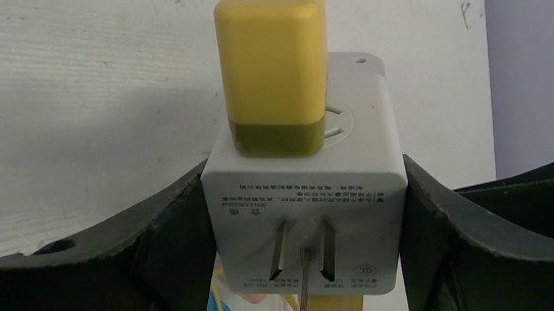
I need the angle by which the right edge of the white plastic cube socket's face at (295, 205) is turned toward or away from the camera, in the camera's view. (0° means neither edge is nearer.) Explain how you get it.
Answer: Normal (right, down, forward): x=-0.12, y=0.55, z=-0.82
Result: 6° toward
